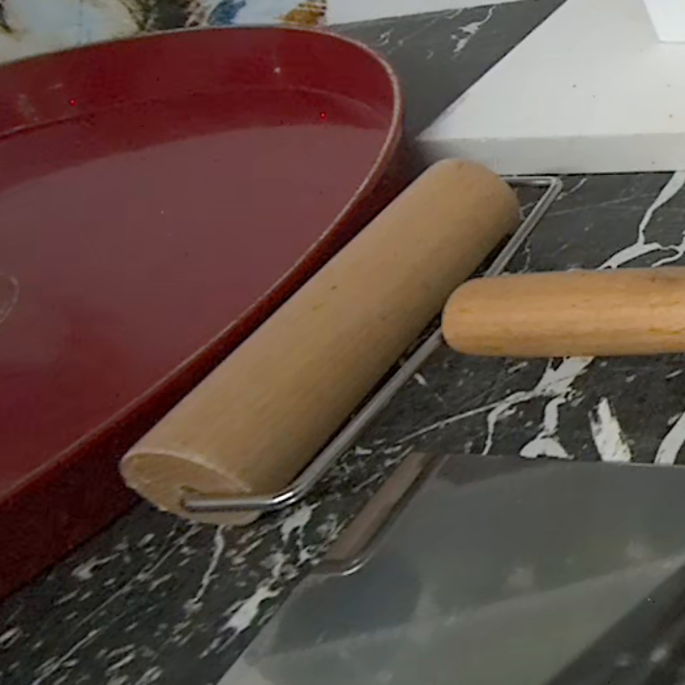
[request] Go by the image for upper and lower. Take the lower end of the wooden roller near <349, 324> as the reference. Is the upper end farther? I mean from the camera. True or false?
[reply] true
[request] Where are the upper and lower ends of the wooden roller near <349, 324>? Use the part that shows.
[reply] <493, 173> and <170, 512>
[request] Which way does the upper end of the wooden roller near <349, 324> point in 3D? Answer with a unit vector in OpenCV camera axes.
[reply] [0.51, -0.69, 0.51]
